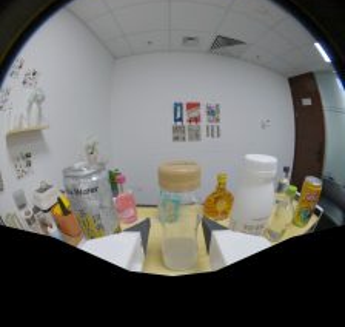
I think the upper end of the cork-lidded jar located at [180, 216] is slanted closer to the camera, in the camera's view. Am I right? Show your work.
Ends: upper [179, 161]; lower [180, 269]
Axis, lower to upper (right, down, forward): (-0.03, -0.99, -0.17)
Result: Yes

